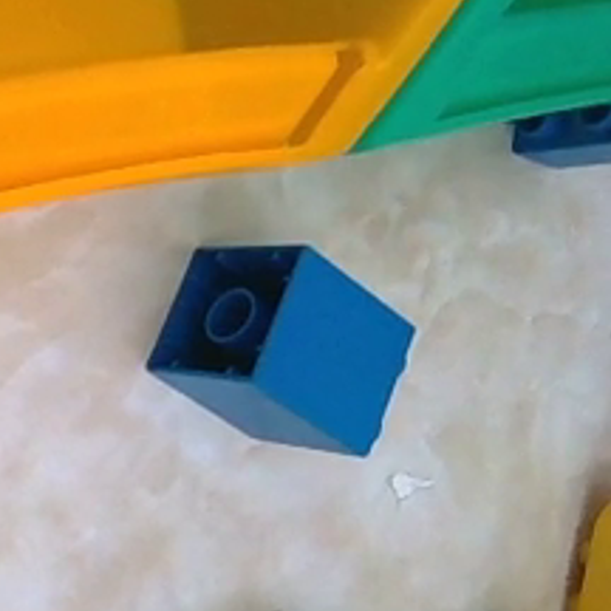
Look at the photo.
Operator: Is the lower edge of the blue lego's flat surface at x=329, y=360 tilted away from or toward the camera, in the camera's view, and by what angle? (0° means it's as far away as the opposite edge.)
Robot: 5 degrees away from the camera
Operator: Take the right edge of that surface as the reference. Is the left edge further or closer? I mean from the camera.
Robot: Closer
